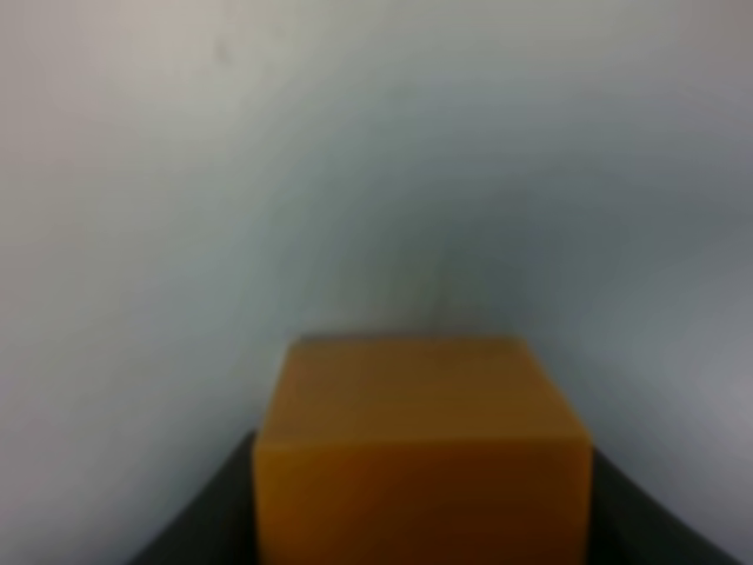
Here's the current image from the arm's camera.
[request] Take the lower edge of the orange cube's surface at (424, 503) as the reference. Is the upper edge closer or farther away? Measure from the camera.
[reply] closer
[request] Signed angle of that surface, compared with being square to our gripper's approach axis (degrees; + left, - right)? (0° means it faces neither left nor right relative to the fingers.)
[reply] 0
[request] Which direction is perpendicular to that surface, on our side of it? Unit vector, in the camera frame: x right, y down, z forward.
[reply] (0.03, 0.23, -0.97)
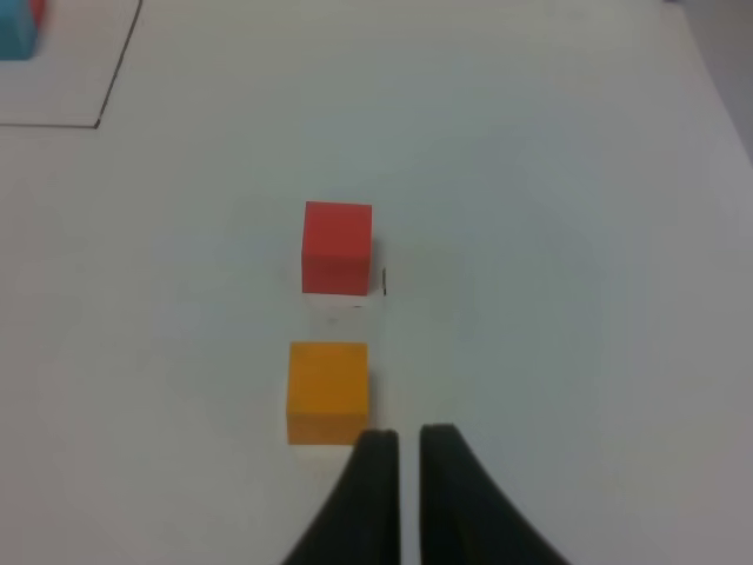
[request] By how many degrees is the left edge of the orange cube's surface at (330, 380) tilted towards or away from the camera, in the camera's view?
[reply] towards the camera by 2 deg
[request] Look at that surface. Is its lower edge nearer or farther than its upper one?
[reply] nearer
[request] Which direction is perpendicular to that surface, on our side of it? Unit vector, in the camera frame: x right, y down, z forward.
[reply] (0.08, -0.59, -0.80)
